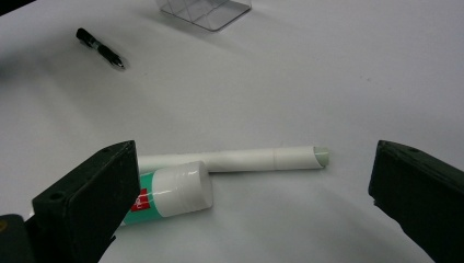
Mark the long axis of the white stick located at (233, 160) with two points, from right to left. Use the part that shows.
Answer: (328, 159) and (138, 160)
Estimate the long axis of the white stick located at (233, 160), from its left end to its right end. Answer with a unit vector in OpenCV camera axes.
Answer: (0.98, -0.02, -0.19)
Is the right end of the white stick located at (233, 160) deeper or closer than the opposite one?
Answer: Closer.
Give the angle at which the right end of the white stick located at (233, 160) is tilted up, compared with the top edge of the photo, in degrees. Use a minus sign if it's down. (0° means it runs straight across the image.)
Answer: 0
